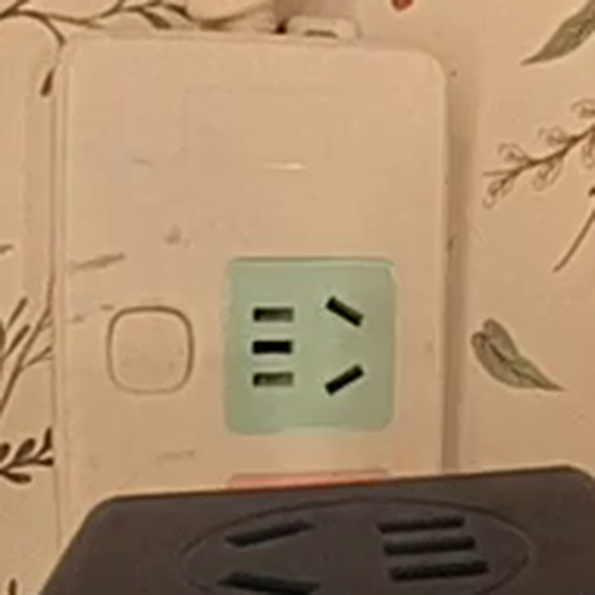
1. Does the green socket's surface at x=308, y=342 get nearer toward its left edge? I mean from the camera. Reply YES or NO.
YES
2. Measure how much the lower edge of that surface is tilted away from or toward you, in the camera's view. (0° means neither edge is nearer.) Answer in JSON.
{"direction": "away", "degrees": 6}
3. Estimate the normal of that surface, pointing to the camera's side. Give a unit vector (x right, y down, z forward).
(0.21, 0.06, -0.97)
